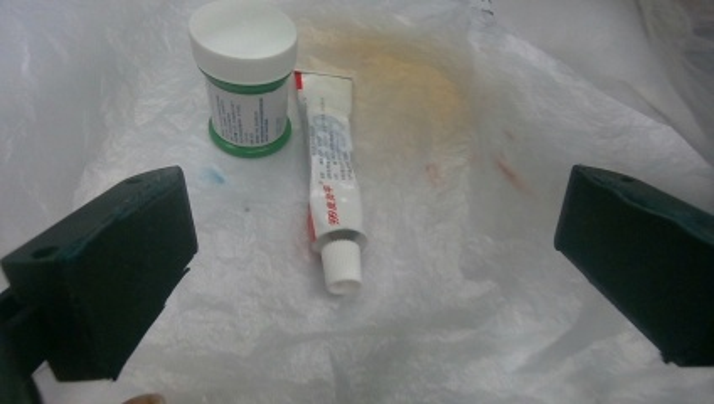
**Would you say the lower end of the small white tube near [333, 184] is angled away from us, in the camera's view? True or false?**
false

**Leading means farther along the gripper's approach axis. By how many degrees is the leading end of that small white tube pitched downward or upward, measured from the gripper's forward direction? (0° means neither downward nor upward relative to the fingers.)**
up by 37 degrees

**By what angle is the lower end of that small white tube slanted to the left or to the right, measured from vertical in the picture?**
right by 5 degrees

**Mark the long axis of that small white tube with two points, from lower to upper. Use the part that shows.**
[343, 294] and [323, 70]

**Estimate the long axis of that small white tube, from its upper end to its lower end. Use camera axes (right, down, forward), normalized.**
x=0.11, y=0.81, z=-0.58

